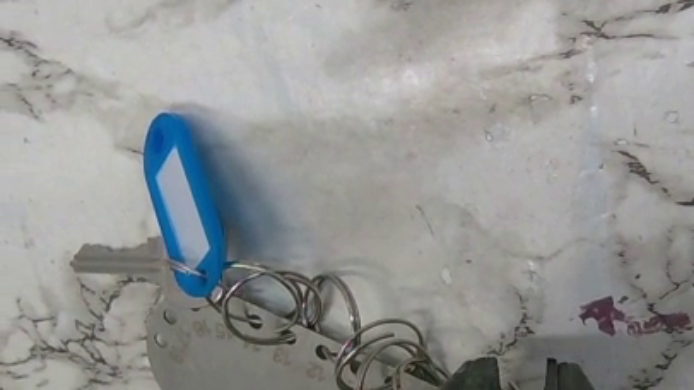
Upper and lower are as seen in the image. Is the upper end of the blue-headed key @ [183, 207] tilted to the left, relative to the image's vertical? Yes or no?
Yes.

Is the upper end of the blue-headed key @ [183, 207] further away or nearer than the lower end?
Further away.

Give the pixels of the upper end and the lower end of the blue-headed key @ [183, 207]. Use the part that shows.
[156, 114] and [208, 295]

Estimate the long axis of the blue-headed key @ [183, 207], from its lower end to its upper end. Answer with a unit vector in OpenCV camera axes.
[-0.28, -0.87, 0.40]

